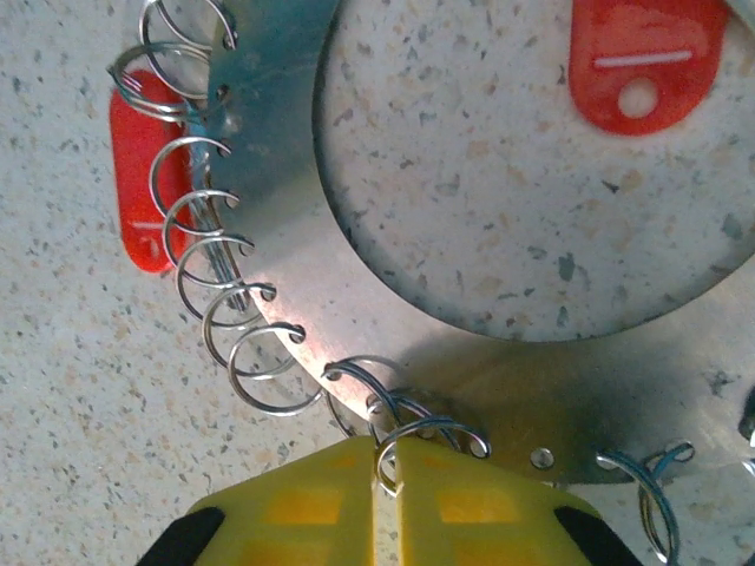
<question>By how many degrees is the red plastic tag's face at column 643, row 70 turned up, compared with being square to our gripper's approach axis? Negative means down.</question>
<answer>15</answer>
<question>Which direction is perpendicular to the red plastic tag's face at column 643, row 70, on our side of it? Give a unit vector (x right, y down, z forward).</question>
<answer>(-0.36, 0.17, -0.92)</answer>
